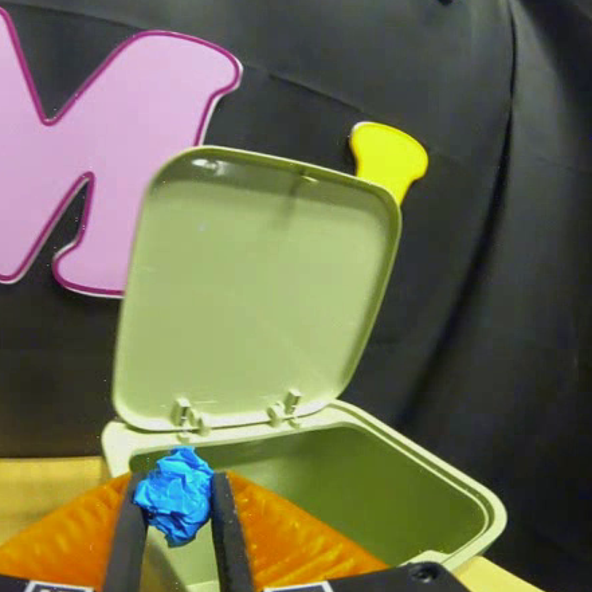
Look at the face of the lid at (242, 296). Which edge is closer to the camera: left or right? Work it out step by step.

Normal (right, down, forward): (0.54, 0.33, -0.77)
Result: The left edge.

